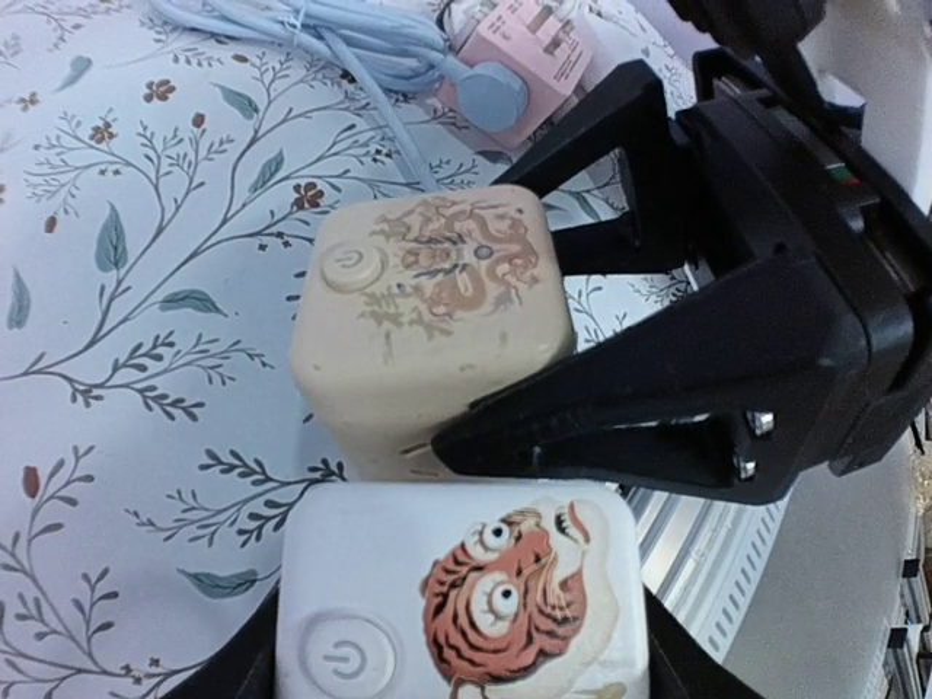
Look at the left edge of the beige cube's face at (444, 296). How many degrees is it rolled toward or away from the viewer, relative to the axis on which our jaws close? Away by 5°.
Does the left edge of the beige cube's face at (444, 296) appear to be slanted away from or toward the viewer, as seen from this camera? Away.
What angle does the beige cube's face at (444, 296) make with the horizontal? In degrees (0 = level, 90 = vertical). 36°.
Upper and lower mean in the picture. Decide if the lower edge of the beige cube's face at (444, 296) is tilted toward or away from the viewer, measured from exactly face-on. Toward.
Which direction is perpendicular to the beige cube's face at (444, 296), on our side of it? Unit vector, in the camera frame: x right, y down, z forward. x=-0.08, y=-0.60, z=-0.80
